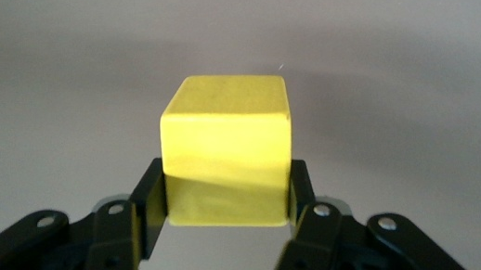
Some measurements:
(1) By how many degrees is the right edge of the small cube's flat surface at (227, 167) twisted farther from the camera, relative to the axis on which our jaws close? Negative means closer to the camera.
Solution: -1
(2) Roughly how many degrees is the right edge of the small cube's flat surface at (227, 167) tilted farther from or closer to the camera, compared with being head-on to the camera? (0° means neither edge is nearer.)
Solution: Closer by 5°.
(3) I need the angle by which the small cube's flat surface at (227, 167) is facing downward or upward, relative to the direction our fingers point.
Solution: Down by 4°.
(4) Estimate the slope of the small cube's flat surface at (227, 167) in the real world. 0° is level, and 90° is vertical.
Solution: 4°.
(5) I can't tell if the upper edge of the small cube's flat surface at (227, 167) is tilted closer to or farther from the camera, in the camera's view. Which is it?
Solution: Closer.
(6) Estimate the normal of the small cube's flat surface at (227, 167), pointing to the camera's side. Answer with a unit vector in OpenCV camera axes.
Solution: [-0.05, 0.41, -0.91]
